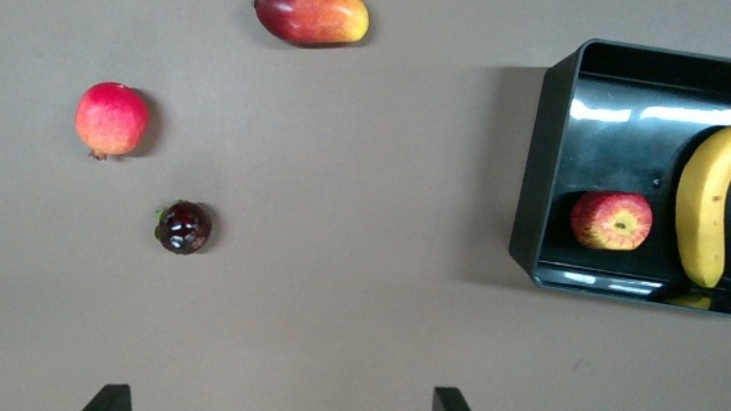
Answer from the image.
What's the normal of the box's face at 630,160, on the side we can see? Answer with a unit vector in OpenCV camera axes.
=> [0.05, 0.11, -0.99]
